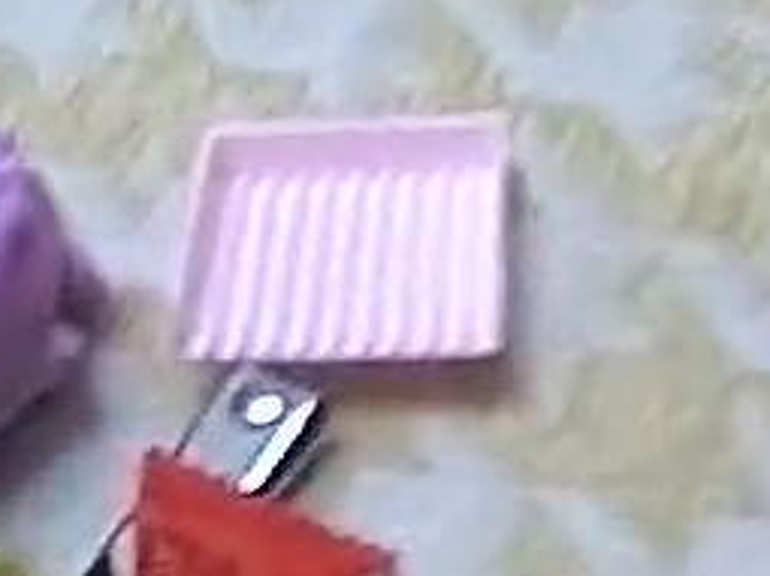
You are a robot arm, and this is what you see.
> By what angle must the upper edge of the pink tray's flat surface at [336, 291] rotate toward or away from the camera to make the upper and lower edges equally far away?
Turn it 44° toward the camera.
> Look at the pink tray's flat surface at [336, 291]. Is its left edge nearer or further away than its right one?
Further away.
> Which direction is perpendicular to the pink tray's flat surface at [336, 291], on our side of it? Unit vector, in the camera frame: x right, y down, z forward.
x=-0.11, y=-0.69, z=-0.71
